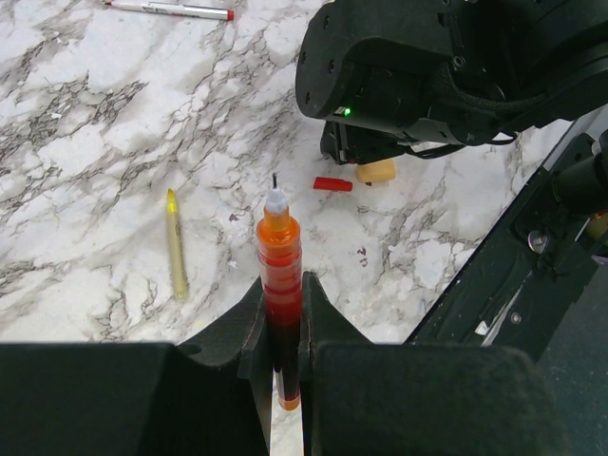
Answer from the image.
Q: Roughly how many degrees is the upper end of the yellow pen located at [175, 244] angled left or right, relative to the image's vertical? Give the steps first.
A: Ends: upper [169, 189]; lower [181, 299]
Result: 6 degrees left
